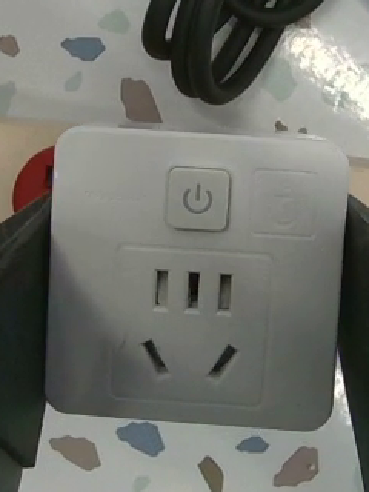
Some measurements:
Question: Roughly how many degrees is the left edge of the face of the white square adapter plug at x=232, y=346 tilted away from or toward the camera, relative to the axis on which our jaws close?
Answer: 2 degrees away from the camera

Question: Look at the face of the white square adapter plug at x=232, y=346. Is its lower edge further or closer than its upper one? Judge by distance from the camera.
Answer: further

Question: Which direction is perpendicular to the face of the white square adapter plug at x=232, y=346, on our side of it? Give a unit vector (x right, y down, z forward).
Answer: (-0.06, 0.14, -0.99)

